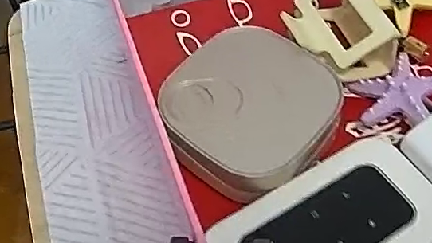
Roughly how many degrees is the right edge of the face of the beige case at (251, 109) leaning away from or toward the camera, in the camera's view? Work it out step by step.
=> Normal (right, down, forward): x=-0.07, y=-0.55, z=-0.83
Result: 1 degree toward
